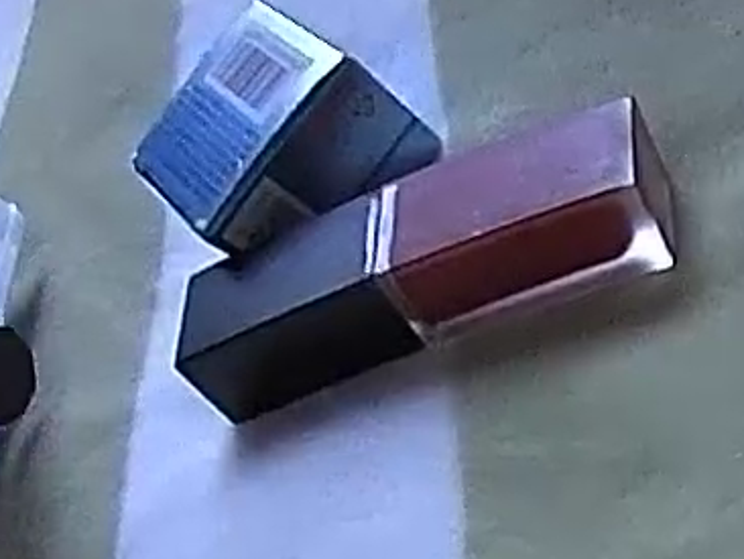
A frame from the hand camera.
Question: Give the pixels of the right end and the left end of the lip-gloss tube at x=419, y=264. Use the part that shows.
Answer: x=668, y=178 and x=179, y=370

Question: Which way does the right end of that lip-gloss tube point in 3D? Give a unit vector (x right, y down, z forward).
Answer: (0.86, -0.31, -0.40)

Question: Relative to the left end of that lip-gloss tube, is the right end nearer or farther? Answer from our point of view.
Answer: Nearer

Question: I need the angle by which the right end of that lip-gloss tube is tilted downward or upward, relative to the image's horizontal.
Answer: Upward by 21 deg

